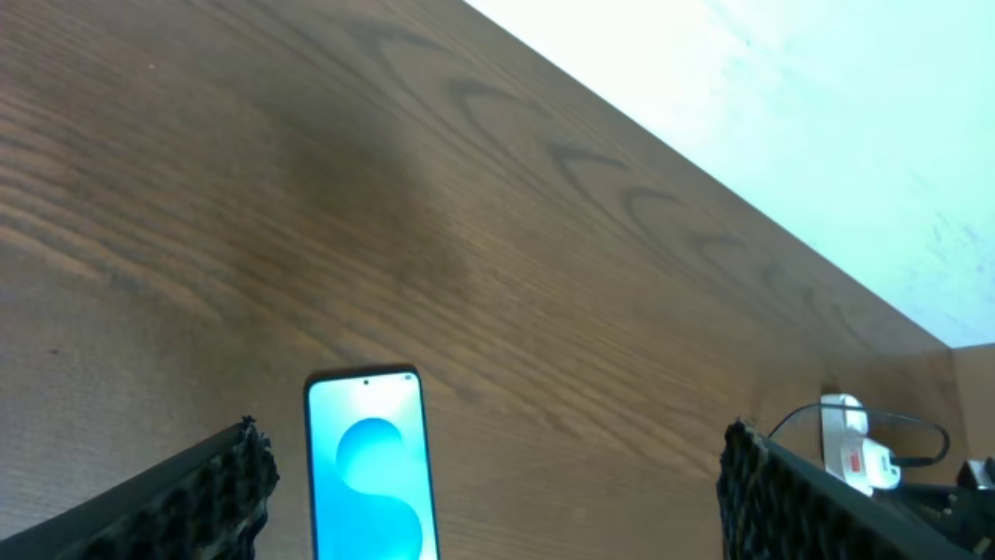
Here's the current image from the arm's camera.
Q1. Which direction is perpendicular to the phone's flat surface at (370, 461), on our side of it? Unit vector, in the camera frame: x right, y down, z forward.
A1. x=0.49, y=-0.26, z=-0.83

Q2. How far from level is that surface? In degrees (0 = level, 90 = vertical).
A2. 2°.

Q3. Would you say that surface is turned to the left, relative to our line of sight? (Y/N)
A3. N

